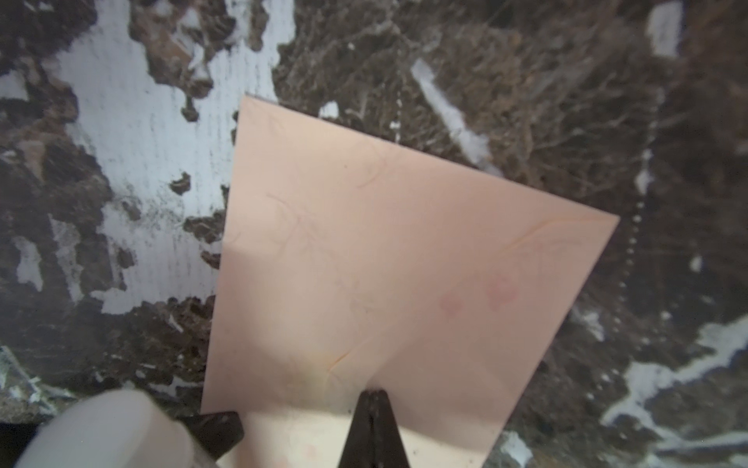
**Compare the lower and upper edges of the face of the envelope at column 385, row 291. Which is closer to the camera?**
The upper edge

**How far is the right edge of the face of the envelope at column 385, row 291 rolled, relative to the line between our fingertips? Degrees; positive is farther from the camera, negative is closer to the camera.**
-11

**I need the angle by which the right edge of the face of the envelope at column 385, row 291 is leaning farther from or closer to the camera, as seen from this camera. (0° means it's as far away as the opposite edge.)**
8 deg closer to the camera

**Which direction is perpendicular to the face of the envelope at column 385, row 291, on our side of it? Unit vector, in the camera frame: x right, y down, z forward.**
x=-0.17, y=0.23, z=-0.96

